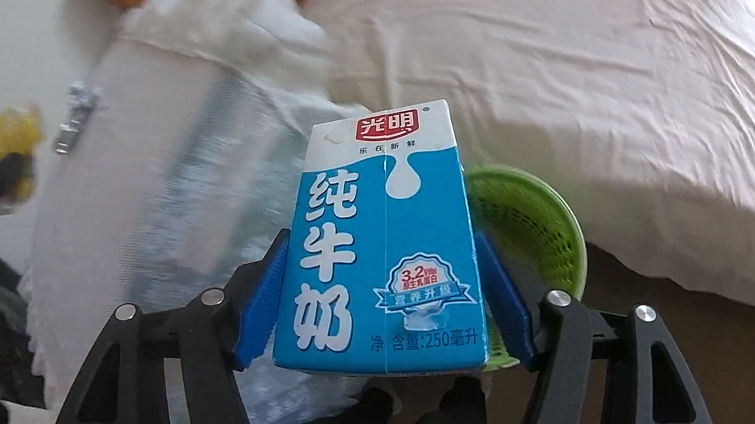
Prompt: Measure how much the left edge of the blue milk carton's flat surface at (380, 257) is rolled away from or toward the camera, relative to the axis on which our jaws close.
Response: 13° away.

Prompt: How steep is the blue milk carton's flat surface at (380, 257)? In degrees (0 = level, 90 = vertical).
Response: 20°.

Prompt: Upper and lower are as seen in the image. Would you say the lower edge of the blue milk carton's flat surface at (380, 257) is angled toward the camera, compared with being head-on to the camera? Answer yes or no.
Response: Yes.

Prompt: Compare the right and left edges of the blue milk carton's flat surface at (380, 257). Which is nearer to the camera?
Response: Right.

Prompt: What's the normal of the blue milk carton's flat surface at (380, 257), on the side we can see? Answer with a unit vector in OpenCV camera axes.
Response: x=-0.23, y=-0.53, z=-0.82

